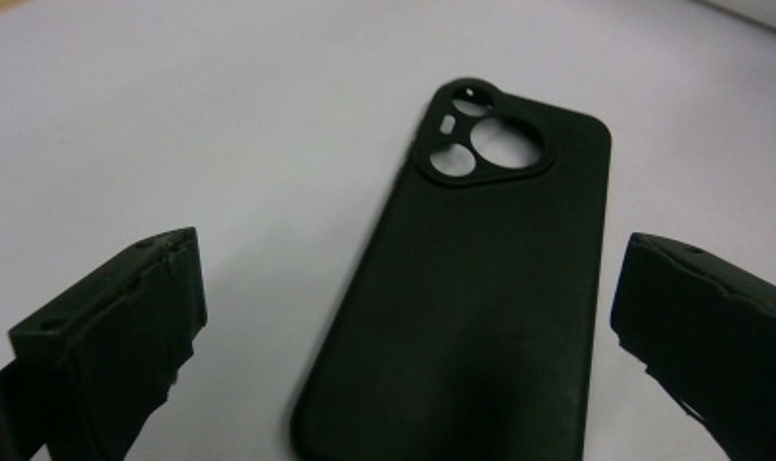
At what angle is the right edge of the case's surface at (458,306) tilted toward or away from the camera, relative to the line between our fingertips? Away from the camera by 2 degrees.
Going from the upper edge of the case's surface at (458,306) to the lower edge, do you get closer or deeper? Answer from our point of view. Closer.
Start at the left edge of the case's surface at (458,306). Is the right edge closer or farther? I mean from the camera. Farther.
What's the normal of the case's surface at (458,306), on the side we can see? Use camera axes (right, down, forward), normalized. [0.08, -0.52, -0.85]
